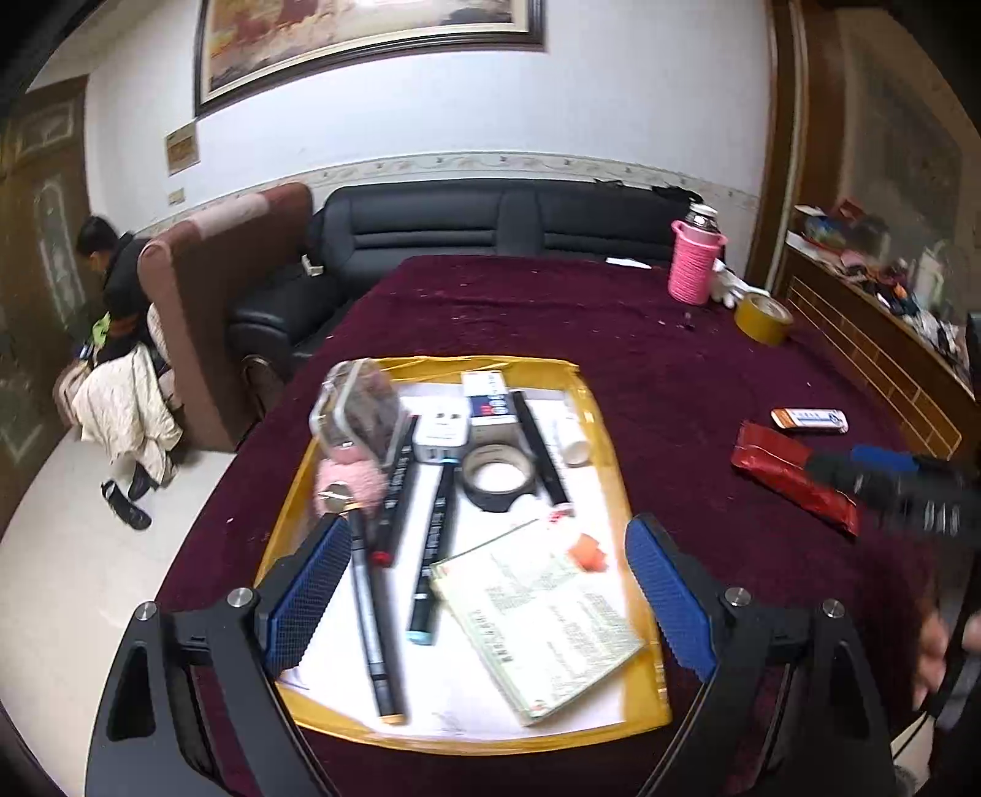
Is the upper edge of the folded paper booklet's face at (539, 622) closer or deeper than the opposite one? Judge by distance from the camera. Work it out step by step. Normal (right, down, forward): [0.02, -0.81, -0.59]
Result: Deeper
